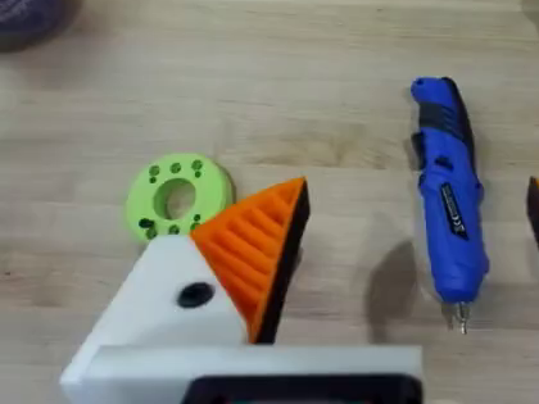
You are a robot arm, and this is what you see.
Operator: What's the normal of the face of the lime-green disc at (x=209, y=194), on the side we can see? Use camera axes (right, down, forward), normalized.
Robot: x=-0.30, y=-0.25, z=-0.92
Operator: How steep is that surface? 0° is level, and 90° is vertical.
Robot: 0°.
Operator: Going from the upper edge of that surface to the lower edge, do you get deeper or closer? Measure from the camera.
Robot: Closer.
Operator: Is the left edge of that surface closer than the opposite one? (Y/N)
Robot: N
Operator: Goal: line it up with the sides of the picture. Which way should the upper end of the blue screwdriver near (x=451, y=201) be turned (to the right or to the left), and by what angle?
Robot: Turn it 5° to the right.
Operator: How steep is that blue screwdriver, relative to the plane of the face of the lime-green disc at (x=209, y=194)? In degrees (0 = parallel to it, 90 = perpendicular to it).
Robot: 2°.
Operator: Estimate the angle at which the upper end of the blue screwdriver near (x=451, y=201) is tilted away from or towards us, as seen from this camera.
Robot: 17° away from us.
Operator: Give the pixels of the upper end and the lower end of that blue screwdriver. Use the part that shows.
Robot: (x=439, y=75) and (x=464, y=333)
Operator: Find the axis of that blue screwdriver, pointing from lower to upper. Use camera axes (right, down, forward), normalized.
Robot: x=0.03, y=-0.96, z=0.29
